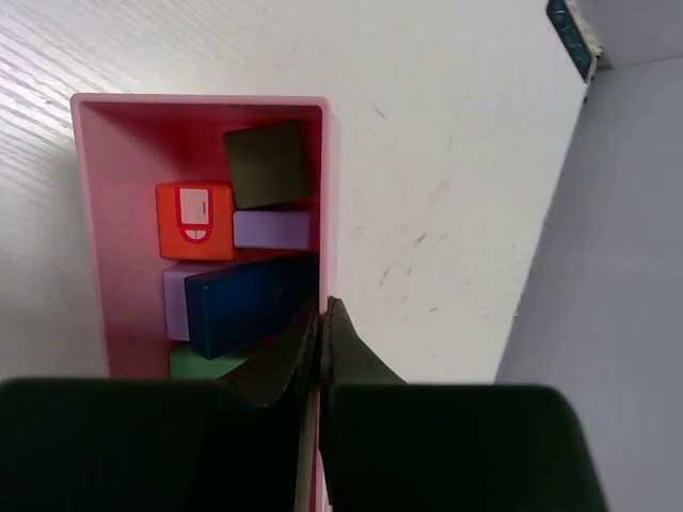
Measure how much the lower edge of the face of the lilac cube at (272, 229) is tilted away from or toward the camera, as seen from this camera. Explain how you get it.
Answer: Normal (right, down, forward): [0.00, 0.21, -0.98]
Result: 9° away from the camera.
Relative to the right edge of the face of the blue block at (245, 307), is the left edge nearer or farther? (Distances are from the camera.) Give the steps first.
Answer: Normal (right, down, forward): [0.61, 0.12, -0.79]
Result: Nearer.
